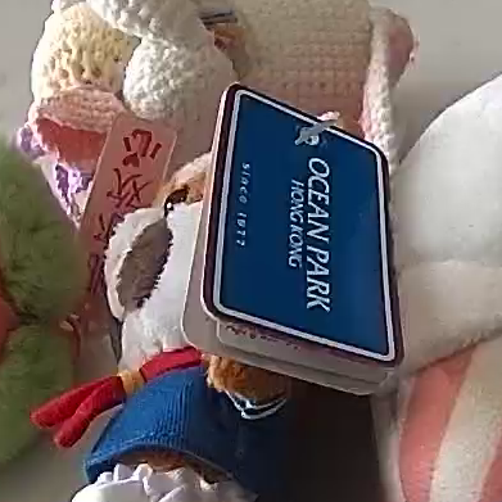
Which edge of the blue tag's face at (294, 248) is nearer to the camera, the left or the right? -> The left edge.
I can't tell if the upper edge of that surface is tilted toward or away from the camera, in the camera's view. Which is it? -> Away from the camera.
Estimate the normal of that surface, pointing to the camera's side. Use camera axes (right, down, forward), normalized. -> x=0.41, y=-0.57, z=-0.71
